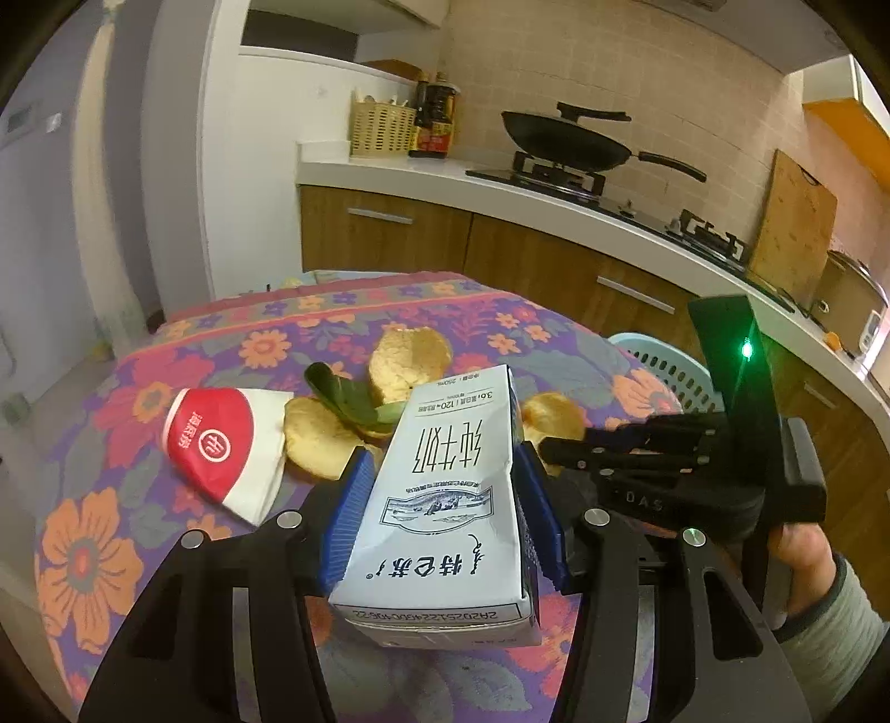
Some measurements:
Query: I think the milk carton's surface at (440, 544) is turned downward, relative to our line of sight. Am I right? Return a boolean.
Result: false
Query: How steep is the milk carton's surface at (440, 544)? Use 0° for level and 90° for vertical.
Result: 29 degrees
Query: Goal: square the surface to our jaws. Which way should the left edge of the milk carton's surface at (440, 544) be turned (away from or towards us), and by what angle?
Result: turn it 15 degrees towards us
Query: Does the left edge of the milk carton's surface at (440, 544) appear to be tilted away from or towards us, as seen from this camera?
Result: away
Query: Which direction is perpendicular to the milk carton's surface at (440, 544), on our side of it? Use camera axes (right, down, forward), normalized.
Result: [-0.25, -0.92, -0.32]
